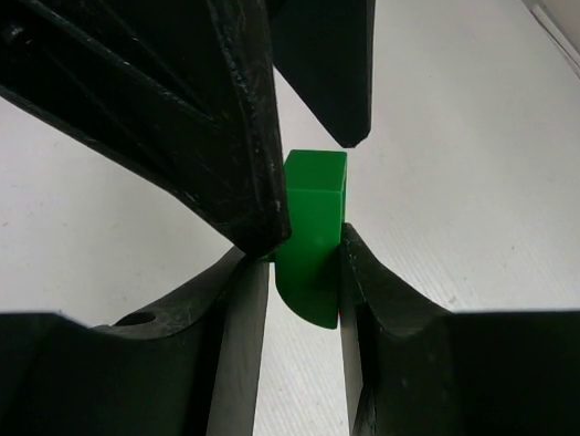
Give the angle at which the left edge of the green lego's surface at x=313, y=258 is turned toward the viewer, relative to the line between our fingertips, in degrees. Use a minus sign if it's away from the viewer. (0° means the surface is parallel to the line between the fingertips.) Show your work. Normal (right, down, forward): (-0.17, 0.47, -0.87)
Line between the fingertips: (1.00, -0.01, -0.07)
Result: -6
